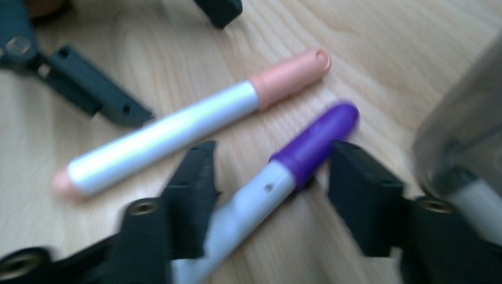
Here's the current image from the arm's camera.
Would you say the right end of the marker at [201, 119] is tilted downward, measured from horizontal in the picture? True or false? False.
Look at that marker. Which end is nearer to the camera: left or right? The left end.
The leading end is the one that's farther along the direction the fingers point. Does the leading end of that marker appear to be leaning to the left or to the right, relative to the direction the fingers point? To the right.
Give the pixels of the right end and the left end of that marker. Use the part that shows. [329, 57] and [54, 192]
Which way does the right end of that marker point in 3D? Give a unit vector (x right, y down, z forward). (0.84, -0.46, 0.27)
